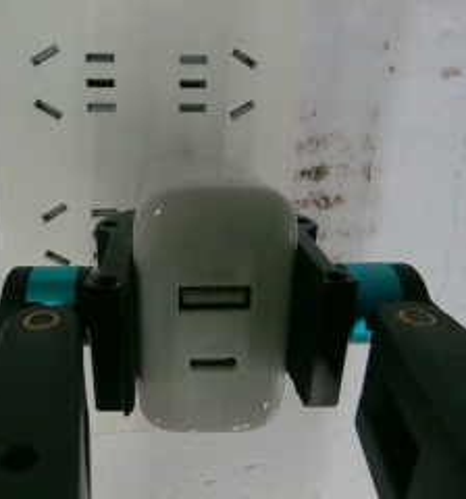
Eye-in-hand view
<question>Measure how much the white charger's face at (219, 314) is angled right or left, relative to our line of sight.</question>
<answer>right by 10°</answer>
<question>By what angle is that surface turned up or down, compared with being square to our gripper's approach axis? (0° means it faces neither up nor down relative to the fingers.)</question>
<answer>up by 2°</answer>
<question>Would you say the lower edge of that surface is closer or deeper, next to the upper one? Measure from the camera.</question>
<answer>deeper</answer>
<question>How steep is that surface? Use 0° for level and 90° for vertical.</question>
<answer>6°</answer>
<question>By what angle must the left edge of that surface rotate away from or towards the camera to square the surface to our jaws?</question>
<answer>turn it away from the camera by 2°</answer>
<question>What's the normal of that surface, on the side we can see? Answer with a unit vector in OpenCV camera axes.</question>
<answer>(0.19, 0.27, -0.94)</answer>
